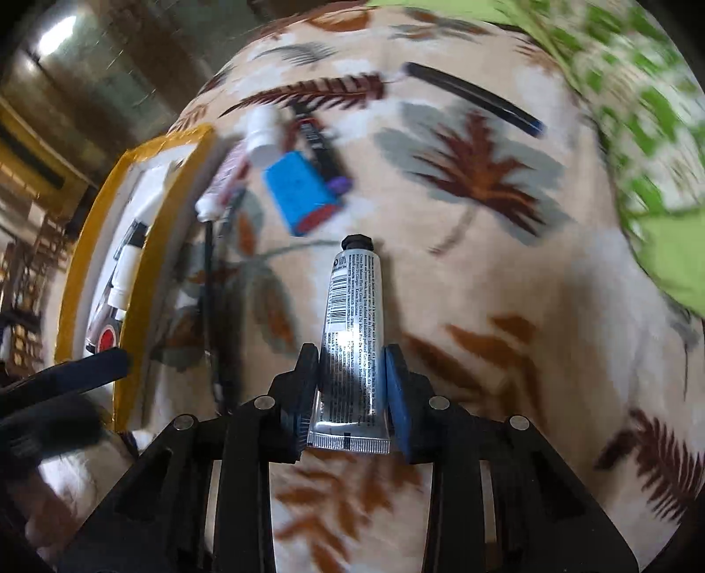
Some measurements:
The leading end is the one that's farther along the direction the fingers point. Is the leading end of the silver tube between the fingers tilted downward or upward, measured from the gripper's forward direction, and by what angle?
upward by 52°

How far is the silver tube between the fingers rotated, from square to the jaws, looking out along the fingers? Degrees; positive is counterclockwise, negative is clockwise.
-3

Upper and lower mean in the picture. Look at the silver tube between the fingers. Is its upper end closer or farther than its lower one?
farther

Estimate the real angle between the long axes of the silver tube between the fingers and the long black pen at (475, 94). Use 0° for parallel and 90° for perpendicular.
40°

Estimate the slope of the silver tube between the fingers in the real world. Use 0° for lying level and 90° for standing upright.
4°

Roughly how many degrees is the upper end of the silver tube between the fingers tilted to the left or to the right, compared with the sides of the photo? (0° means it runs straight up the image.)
to the right by 3°

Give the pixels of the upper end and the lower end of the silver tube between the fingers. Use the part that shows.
(357, 234) and (347, 452)

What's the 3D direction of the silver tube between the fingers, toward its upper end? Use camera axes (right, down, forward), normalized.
(0.04, -0.91, 0.41)

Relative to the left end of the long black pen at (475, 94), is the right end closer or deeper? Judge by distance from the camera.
closer

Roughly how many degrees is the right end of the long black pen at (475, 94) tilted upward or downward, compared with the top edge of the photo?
downward by 26°

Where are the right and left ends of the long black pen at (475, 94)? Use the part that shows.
(542, 133) and (403, 66)

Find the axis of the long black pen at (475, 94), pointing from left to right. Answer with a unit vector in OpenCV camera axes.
(0.61, 0.69, -0.39)

